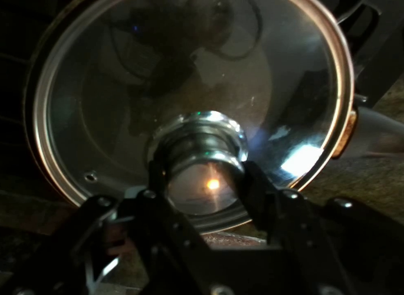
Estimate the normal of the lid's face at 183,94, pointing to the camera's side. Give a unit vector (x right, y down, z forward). (0.21, 0.55, -0.80)
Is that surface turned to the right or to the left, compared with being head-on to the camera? Right
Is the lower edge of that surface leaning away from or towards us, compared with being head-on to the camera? Away
